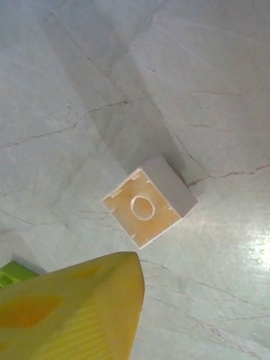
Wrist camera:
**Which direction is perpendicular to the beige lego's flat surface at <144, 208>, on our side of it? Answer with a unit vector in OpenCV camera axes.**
x=-0.54, y=0.30, z=-0.79

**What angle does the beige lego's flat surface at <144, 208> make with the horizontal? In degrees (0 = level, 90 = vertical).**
3°

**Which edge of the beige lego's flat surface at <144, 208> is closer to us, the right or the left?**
the right edge

